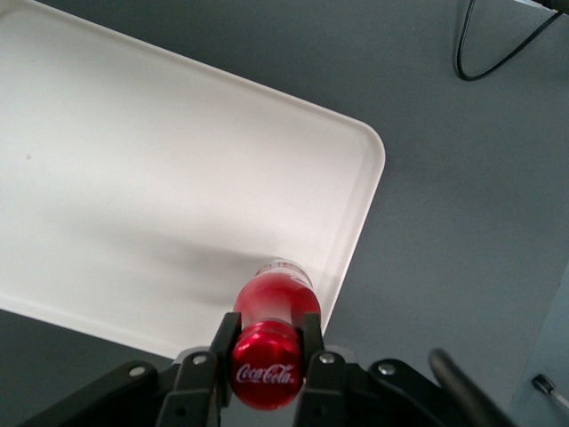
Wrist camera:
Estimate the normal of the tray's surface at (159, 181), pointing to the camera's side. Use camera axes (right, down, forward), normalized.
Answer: [0.07, 0.06, -1.00]
